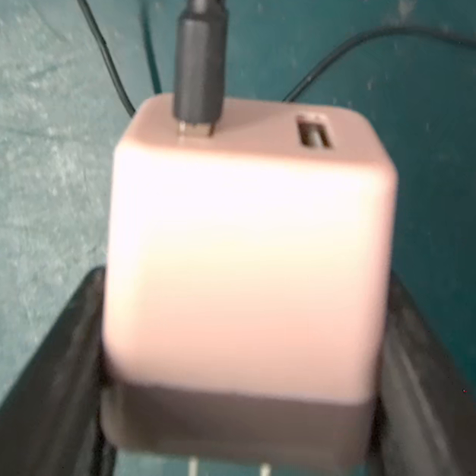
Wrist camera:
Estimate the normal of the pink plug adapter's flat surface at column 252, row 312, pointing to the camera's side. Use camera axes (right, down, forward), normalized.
(0.02, 0.46, -0.89)
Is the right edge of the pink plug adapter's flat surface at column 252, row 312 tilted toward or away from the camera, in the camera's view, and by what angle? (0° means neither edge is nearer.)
away by 3°
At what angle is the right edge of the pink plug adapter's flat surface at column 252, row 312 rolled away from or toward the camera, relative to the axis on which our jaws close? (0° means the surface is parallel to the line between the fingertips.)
0°
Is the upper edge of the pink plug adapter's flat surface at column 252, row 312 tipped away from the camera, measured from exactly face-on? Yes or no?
no
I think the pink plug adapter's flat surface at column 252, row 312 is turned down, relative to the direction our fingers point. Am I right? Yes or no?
no
